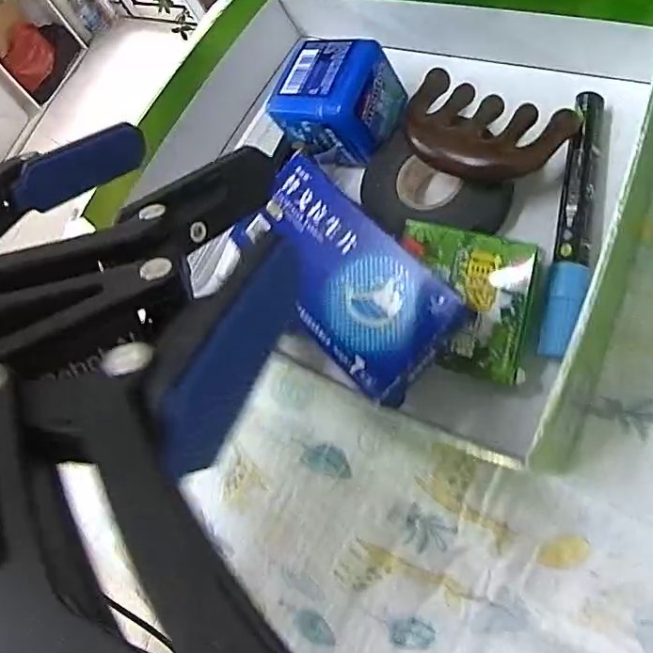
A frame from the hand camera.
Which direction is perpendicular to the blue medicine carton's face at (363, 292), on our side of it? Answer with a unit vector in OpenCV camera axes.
[-0.48, -0.15, -0.86]
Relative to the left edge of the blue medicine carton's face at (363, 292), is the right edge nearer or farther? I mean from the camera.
nearer
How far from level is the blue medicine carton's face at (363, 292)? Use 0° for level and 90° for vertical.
9°
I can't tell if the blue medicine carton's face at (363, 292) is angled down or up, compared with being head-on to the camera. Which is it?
up
